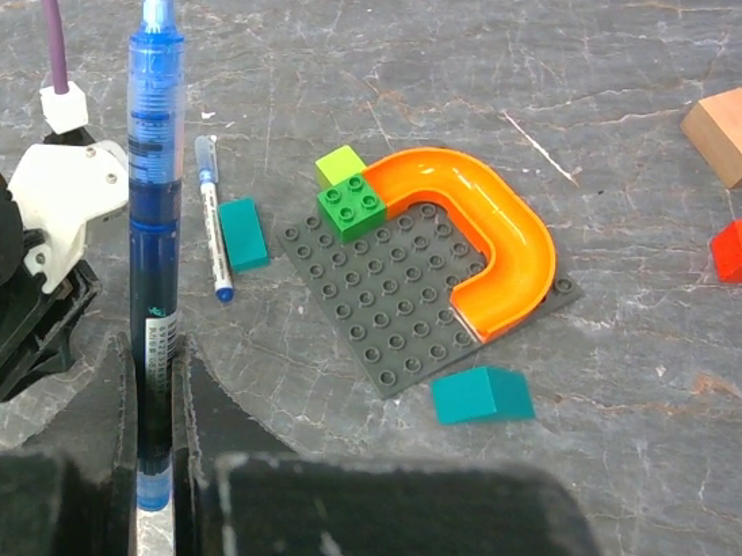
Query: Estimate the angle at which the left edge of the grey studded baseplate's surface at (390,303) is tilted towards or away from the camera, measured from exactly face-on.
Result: 3 degrees towards the camera.
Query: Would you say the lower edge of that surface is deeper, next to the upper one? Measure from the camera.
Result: No.
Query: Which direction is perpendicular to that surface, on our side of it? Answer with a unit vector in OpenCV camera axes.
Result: x=0.02, y=-0.41, z=-0.91
